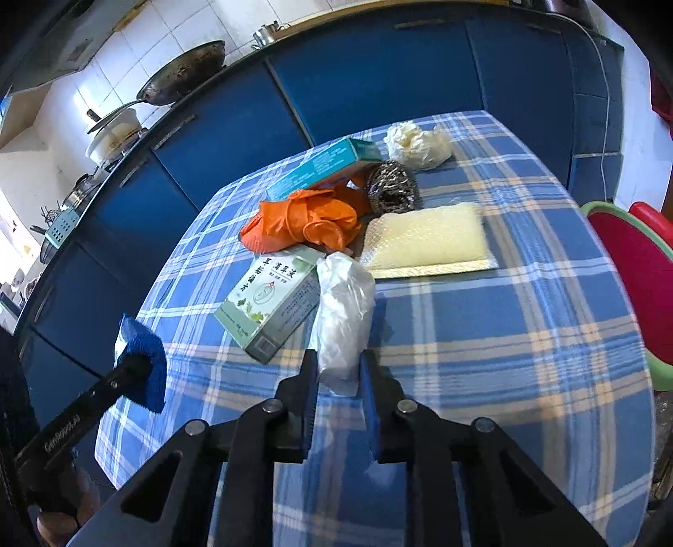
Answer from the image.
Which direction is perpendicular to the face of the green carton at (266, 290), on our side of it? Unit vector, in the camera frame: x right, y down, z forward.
(-0.36, -0.60, -0.71)

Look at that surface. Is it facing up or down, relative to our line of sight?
up

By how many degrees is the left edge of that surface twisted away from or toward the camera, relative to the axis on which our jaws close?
away by 21°

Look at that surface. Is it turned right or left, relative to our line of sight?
left

